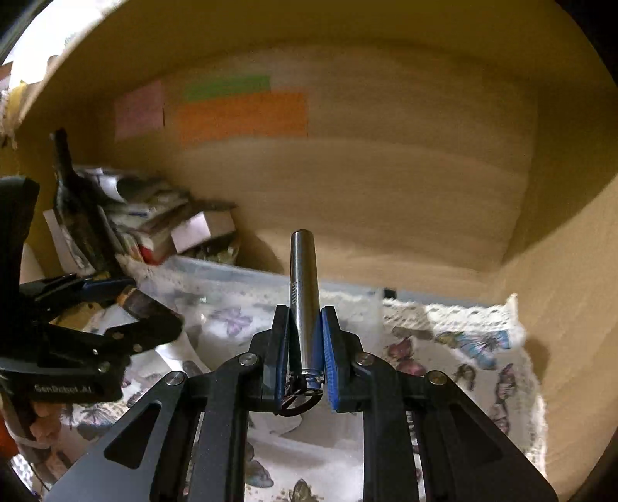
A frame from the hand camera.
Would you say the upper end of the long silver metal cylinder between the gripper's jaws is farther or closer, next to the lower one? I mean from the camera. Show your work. Ends: upper (301,229); lower (312,391)
Axis, lower to upper (right, down, forward): x=-0.06, y=-0.68, z=0.73
Result: farther
